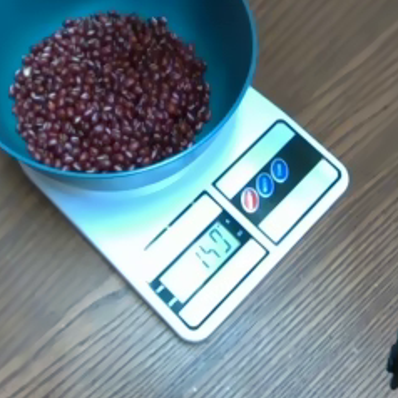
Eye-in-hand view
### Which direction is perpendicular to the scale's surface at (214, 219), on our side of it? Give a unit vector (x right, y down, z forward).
(0.10, -0.28, -0.96)

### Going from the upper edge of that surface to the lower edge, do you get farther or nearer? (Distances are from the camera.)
Nearer

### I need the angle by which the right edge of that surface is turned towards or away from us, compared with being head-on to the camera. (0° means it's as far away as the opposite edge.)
Away by 8°

